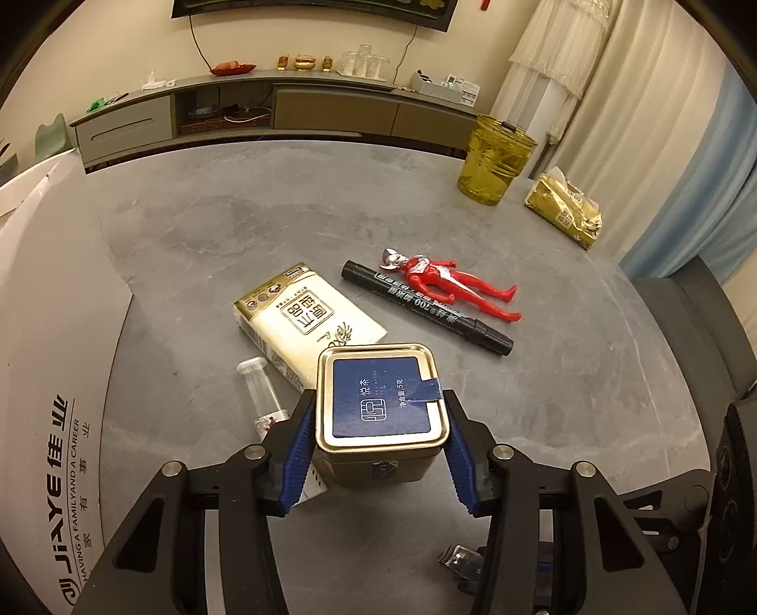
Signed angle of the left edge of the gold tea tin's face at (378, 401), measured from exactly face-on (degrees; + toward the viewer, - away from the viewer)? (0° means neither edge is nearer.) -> 4
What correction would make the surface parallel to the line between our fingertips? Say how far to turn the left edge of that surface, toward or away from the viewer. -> turn it away from the viewer by 3 deg
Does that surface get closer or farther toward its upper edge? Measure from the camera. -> farther
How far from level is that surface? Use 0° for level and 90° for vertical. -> 10 deg
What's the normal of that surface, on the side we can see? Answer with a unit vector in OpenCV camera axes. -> [0.06, -0.68, -0.73]
